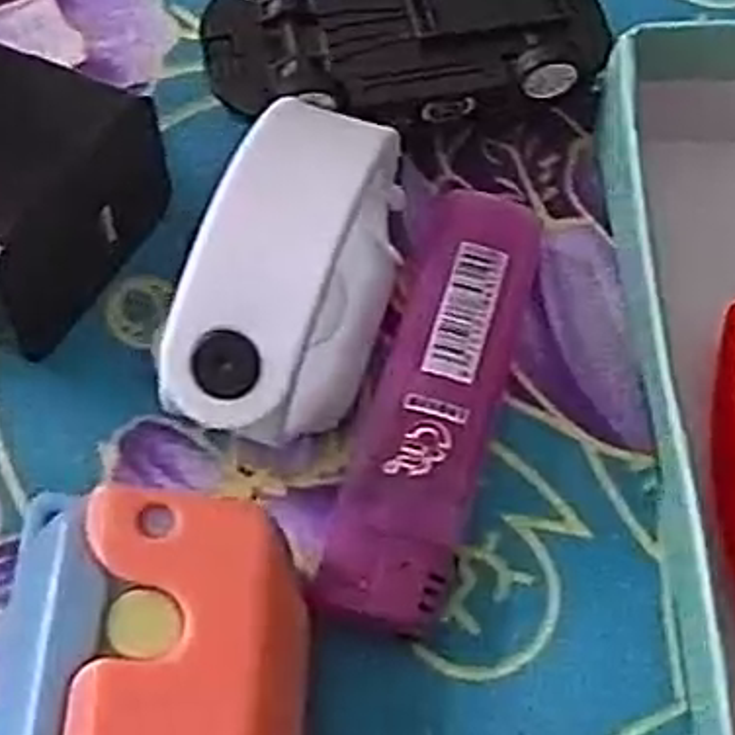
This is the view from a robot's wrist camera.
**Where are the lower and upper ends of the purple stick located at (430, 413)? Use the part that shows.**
(364, 632) and (490, 192)

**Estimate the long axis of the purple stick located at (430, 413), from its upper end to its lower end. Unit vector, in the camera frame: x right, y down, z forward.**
[-0.27, 0.85, -0.45]

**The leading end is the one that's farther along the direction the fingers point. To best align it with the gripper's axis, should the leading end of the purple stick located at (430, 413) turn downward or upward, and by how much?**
Turn it 35 deg down.

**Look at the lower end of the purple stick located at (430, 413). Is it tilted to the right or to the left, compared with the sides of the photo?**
Left.

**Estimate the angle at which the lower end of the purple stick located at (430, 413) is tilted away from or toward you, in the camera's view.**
26 deg toward.

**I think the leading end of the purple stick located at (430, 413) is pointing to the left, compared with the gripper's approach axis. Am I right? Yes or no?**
No.

